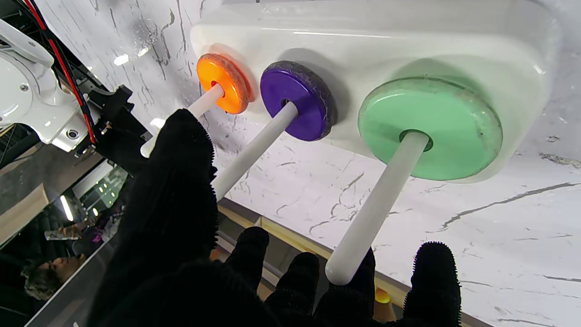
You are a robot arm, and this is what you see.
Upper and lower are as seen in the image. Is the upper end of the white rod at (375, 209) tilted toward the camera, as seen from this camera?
no

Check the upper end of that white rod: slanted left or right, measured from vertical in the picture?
right

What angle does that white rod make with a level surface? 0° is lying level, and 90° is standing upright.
87 degrees

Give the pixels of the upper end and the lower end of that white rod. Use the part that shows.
(419, 132) and (332, 283)

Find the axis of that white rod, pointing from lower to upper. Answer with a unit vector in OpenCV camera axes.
x=0.57, y=-0.72, z=0.39

